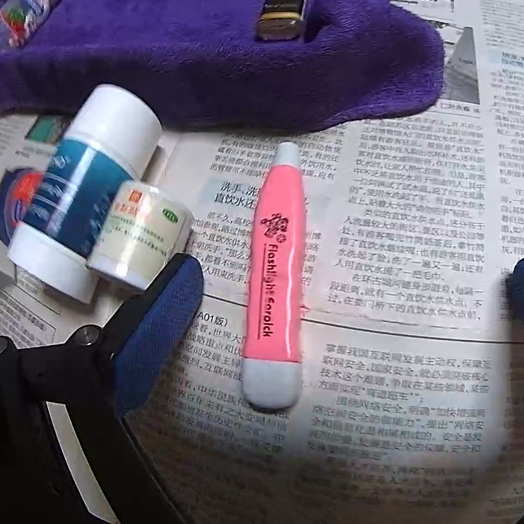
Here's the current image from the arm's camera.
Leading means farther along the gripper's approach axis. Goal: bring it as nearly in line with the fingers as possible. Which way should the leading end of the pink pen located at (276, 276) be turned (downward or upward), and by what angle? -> turn it 41° downward
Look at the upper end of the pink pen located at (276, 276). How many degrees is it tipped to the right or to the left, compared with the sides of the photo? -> 3° to the right
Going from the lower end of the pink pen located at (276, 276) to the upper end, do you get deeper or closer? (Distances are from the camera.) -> deeper
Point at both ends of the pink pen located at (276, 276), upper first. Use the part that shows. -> (287, 141) and (272, 409)
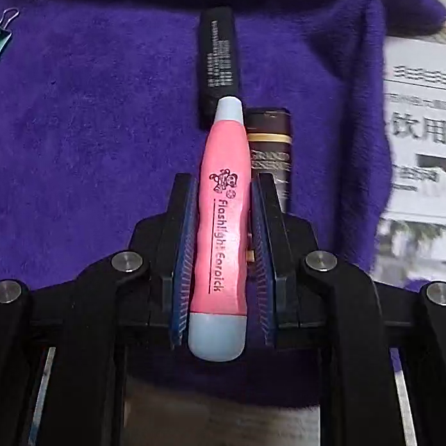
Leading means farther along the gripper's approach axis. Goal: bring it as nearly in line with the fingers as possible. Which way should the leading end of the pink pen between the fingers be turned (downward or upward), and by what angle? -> turn it 36° downward
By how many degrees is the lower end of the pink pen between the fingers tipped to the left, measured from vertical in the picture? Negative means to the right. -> 3
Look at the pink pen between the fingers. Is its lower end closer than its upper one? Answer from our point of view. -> yes
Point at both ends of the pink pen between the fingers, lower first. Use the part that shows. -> (214, 361) and (229, 96)
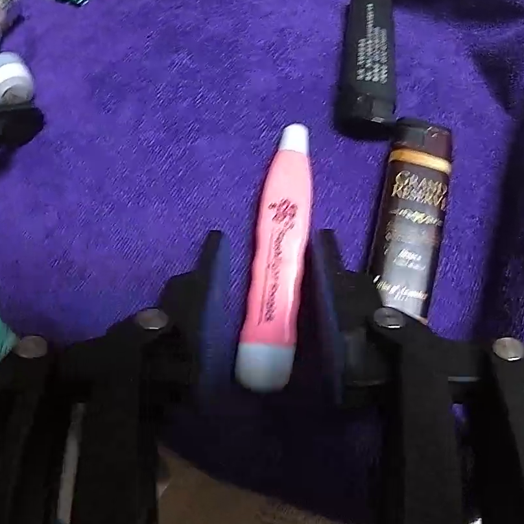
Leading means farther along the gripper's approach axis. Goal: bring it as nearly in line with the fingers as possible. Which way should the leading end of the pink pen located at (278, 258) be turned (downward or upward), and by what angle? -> turn it 45° downward
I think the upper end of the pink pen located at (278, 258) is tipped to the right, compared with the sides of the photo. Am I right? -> yes
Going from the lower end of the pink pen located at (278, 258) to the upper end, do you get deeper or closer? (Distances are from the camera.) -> deeper
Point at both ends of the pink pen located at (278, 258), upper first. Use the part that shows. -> (297, 124) and (257, 391)
